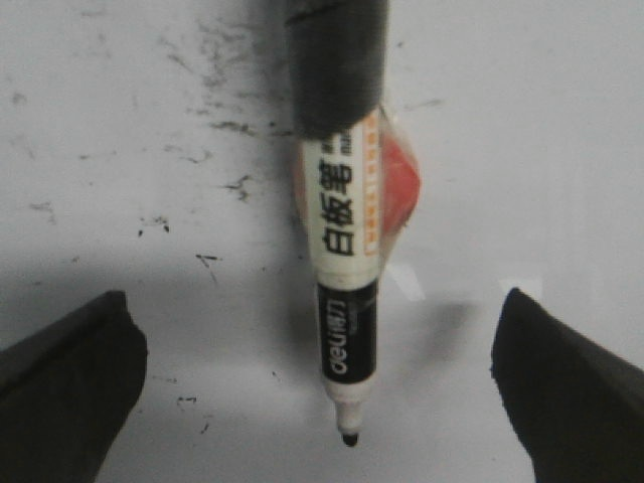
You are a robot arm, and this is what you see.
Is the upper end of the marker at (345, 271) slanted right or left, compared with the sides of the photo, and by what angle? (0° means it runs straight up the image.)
2° left
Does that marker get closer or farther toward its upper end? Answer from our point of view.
Closer
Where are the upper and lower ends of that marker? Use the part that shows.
(340, 111) and (350, 446)
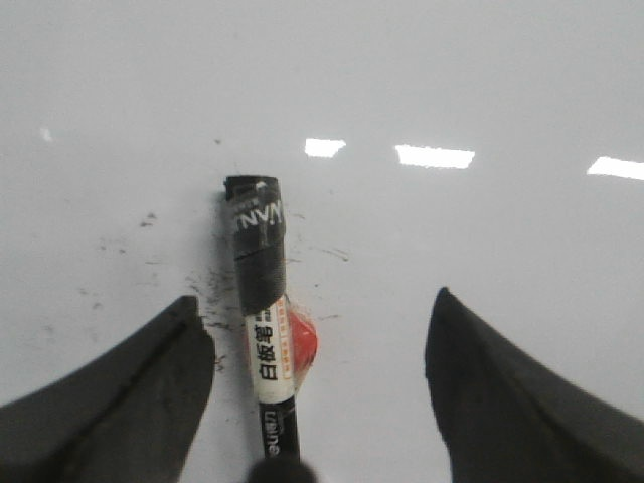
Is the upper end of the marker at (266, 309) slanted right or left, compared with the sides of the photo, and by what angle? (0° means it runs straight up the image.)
6° left
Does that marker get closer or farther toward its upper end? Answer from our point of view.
Closer
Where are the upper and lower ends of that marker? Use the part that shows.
(250, 174) and (282, 460)
